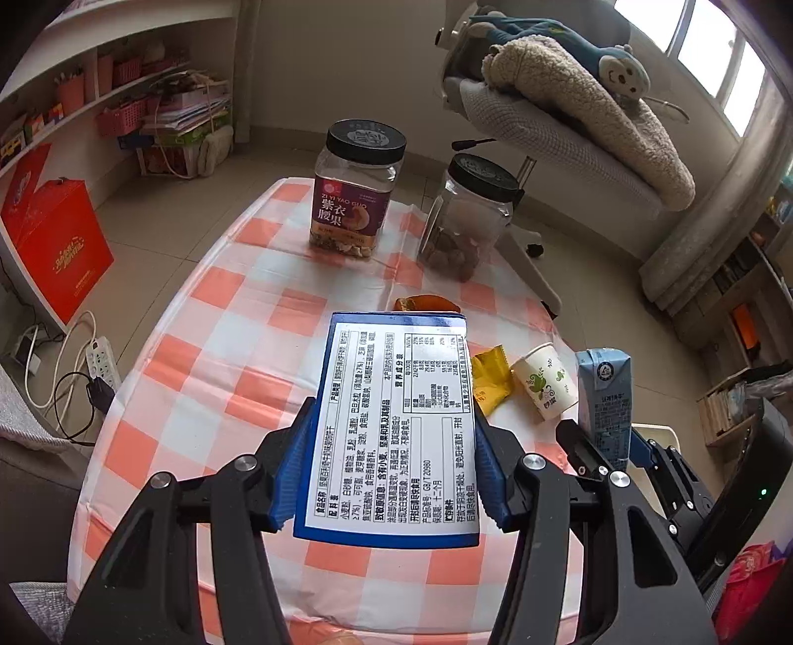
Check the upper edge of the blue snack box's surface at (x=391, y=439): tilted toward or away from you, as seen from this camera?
Away.
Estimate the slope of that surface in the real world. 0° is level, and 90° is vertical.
13°.
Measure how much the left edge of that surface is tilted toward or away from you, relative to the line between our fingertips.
Away by 1°.
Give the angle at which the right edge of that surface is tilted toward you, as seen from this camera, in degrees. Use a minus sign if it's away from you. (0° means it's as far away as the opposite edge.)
0
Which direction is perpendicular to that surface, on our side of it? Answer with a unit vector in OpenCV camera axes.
x=0.01, y=-0.60, z=-0.80
